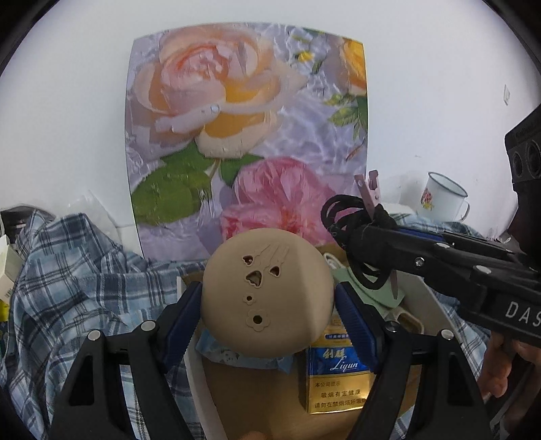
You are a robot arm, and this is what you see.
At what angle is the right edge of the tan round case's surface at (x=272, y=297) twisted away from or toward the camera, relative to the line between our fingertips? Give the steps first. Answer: Normal (right, down, forward): x=0.02, y=-0.51, z=-0.86
Line between the fingertips: x=1.00, y=0.01, z=0.01
Result: 0°.
